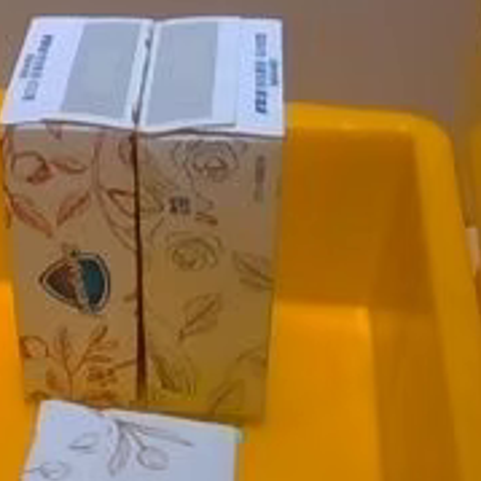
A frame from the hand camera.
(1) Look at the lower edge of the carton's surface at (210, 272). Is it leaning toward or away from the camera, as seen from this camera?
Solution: Away from the camera.
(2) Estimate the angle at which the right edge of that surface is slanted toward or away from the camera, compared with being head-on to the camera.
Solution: 5 degrees toward the camera.
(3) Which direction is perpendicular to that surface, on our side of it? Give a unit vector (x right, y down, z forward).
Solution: [-0.04, 0.60, -0.80]
